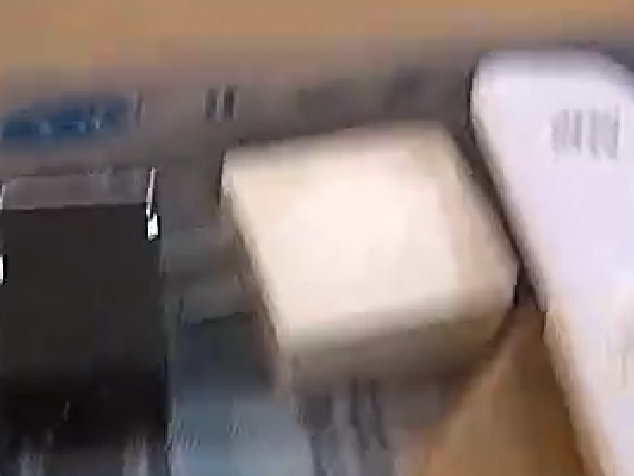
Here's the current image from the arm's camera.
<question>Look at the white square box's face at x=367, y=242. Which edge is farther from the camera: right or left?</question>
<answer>right</answer>
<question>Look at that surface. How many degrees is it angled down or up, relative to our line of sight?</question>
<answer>37° up</answer>
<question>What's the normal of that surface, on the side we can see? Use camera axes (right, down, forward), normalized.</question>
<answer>[0.10, -0.61, -0.79]</answer>
